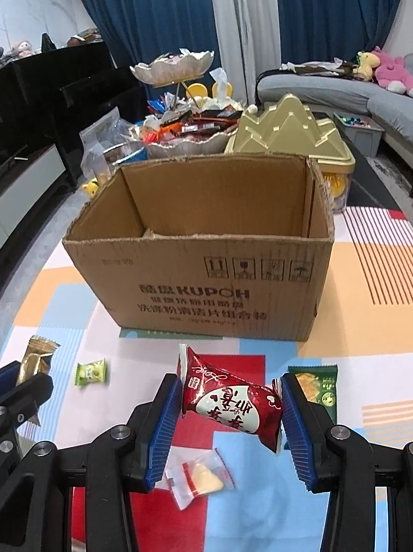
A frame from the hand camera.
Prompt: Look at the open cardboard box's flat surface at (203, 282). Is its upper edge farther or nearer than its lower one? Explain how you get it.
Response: Normal (right, down, forward): (-0.19, 0.77, -0.62)
Result: Nearer.

